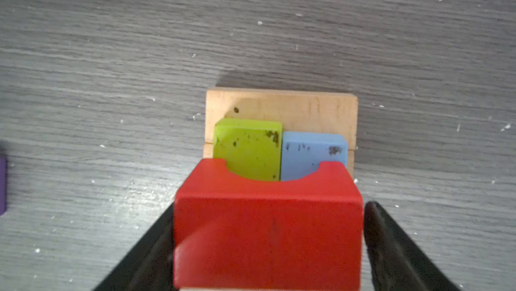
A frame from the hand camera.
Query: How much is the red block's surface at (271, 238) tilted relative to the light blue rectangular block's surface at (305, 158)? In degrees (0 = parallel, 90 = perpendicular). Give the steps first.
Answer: Normal (right, down, forward): x=-0.10, y=0.26, z=-0.96
Other normal: x=-0.09, y=0.26, z=-0.96
Result: 1°
